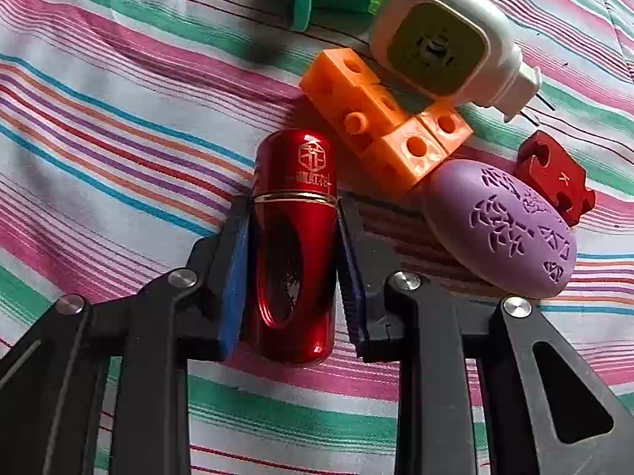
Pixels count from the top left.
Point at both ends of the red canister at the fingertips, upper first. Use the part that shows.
299,128 and 287,364
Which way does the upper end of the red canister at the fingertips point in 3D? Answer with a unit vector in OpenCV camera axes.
(0.03, -1.00, 0.04)
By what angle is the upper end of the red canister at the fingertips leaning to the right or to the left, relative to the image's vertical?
to the right by 3 degrees
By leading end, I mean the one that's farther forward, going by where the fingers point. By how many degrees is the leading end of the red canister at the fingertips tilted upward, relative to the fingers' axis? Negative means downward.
53
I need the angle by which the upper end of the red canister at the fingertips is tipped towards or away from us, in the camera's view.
away from us by 1 degree
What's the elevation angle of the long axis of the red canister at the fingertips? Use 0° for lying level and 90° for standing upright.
9 degrees
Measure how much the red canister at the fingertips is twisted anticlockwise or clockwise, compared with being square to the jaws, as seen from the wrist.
clockwise by 3 degrees
